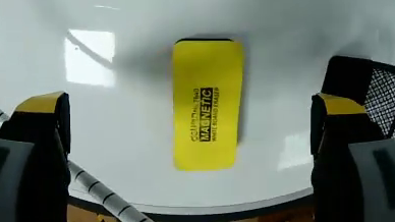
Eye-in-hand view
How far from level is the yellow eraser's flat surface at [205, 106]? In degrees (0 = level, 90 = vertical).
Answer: 3 deg.
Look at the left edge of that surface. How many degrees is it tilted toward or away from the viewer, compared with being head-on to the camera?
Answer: Toward by 4 deg.
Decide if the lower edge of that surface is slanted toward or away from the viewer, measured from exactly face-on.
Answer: Away.
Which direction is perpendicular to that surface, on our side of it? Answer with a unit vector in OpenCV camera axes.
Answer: x=0.04, y=0.40, z=-0.91
